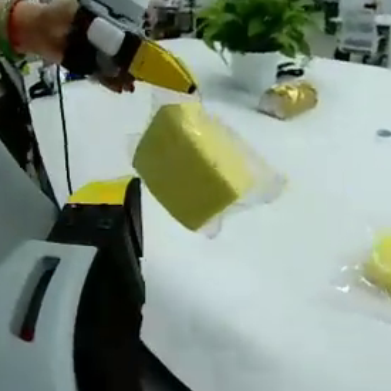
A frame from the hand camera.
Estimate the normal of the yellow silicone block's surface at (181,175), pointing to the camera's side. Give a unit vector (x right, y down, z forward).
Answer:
(-0.55, 0.21, -0.80)
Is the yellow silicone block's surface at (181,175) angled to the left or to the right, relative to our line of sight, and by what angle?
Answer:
37 deg to the left
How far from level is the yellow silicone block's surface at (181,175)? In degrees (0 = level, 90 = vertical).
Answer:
67 deg
